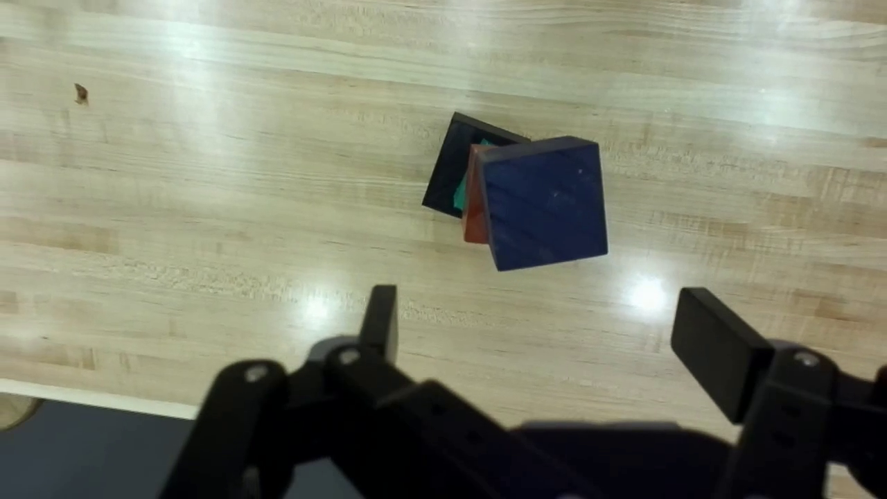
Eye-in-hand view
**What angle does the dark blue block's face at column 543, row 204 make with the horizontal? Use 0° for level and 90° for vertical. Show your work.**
Normal (right, down, forward): (-0.08, 0.30, -0.95)
Up: (-0.08, 0.31, -0.95)
Result: 0°

